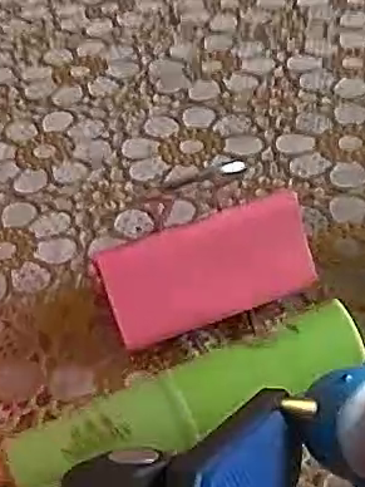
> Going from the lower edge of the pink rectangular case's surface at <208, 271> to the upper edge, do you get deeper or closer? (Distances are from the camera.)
closer
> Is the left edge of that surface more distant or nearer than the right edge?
nearer
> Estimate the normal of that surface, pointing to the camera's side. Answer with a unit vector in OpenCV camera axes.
x=0.21, y=0.29, z=-0.93
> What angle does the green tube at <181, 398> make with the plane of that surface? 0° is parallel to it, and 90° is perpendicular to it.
13°
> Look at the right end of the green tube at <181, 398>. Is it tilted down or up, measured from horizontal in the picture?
up
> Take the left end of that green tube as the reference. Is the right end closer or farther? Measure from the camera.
closer
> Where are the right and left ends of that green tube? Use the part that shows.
<357, 328> and <6, 465>
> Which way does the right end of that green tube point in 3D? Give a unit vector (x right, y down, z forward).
x=0.92, y=-0.36, z=-0.14
